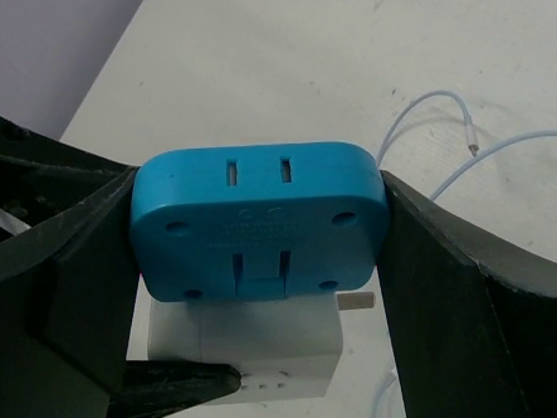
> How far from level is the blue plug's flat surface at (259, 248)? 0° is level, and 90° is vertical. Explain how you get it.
Normal (right, down, forward): [0.09, 0.81, -0.58]
Up: [-0.50, -0.15, -0.85]
Result: 71 degrees
